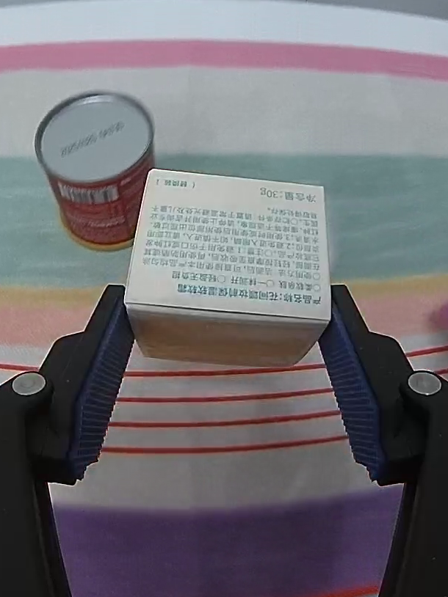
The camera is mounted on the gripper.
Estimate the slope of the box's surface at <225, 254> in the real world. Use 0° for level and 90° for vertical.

1 degree

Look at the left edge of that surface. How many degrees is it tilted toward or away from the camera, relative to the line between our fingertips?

toward the camera by 4 degrees

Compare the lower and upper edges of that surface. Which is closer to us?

the lower edge

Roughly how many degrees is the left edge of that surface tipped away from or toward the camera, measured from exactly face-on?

toward the camera by 6 degrees

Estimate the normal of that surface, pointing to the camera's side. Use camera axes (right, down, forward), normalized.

x=0.08, y=-0.36, z=-0.93

